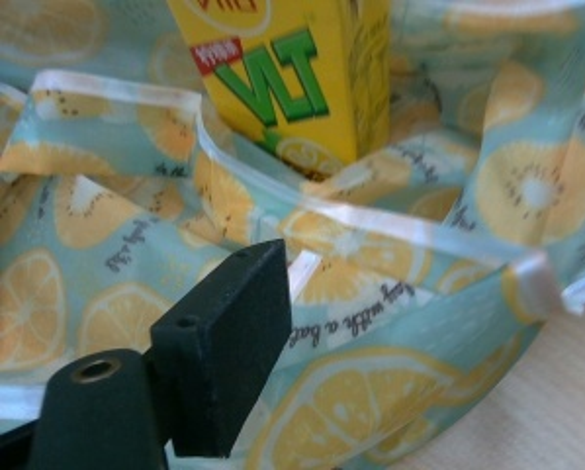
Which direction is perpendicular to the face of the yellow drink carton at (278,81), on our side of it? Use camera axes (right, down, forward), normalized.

x=-0.39, y=0.76, z=-0.52

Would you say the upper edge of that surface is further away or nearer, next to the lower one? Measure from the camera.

nearer

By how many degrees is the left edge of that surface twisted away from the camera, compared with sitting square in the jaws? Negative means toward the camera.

13

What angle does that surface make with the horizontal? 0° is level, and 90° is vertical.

83°

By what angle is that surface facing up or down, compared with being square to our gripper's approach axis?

34° down

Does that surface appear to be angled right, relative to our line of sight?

nope

